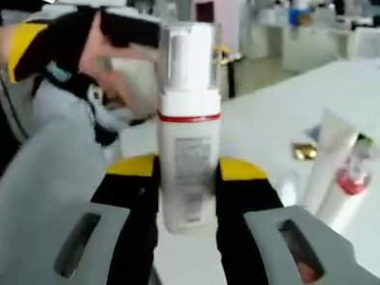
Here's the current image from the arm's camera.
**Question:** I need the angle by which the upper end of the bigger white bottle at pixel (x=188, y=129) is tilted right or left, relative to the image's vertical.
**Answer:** Right by 1 degree

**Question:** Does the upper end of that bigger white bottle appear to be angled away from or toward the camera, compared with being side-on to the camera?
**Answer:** Toward

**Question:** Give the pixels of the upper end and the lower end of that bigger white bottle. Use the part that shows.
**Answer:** (x=190, y=23) and (x=186, y=233)

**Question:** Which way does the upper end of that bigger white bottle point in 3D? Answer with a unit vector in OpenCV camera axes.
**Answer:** x=0.02, y=-0.88, z=-0.48

